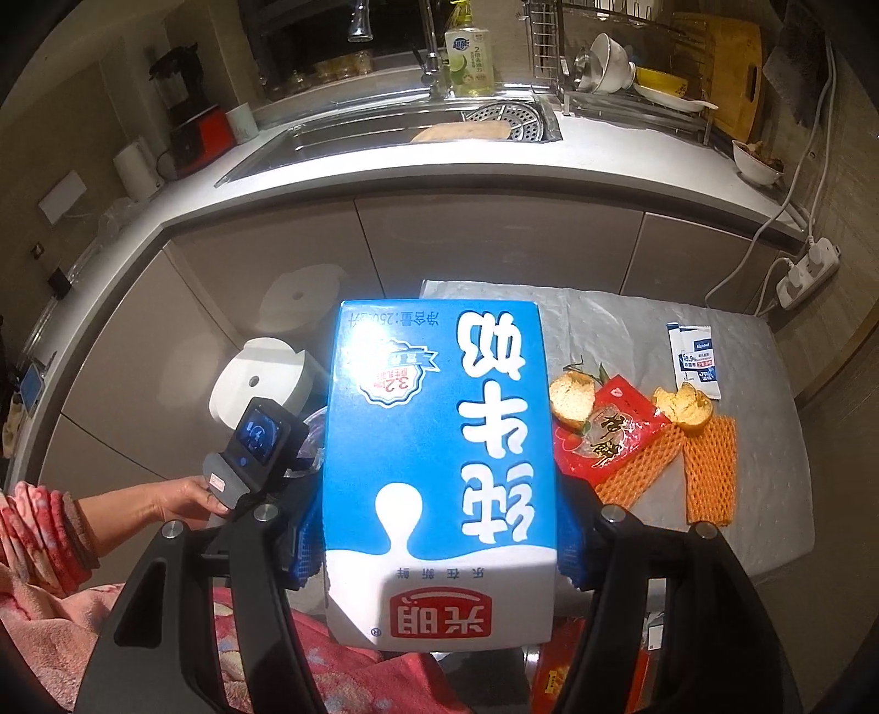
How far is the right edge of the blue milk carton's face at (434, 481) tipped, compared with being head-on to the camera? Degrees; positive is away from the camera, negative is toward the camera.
0
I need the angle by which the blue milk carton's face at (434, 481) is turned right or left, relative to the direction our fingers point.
0 degrees
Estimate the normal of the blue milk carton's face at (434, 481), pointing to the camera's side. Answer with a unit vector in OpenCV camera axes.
[0.01, -0.39, -0.92]
